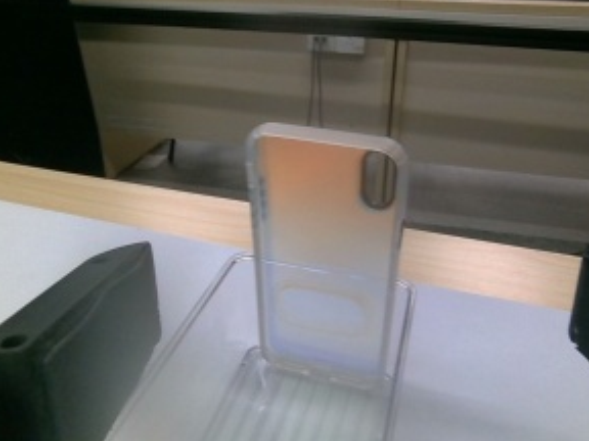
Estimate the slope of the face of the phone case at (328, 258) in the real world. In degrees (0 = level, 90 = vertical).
89°
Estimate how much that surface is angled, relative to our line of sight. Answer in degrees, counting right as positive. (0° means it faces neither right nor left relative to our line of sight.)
-18
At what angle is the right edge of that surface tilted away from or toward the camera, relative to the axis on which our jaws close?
toward by 15°
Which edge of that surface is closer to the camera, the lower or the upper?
upper
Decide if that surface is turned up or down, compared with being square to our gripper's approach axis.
down
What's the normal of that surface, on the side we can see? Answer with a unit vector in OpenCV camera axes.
x=-0.31, y=0.53, z=-0.79
